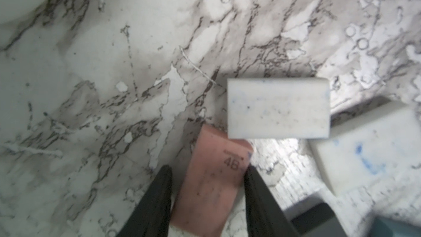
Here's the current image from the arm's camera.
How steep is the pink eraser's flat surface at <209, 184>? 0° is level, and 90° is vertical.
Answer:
3 deg
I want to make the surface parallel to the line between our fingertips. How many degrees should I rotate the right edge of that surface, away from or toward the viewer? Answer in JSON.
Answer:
{"turn": "away", "degrees": 2}
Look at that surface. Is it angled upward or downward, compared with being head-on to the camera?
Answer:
Down
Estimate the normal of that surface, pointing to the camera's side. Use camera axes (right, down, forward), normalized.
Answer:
(0.00, 0.29, -0.96)
